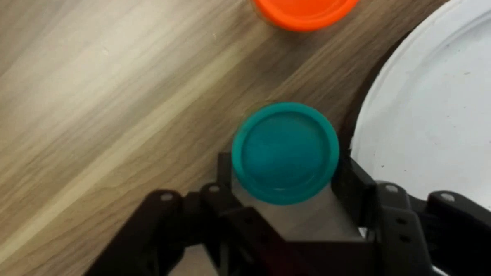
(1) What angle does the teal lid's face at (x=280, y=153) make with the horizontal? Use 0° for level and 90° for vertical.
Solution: 10°.
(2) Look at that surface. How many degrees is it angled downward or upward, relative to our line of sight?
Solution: 8° downward.
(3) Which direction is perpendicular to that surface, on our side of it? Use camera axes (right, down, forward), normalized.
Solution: [0.05, 0.08, -1.00]
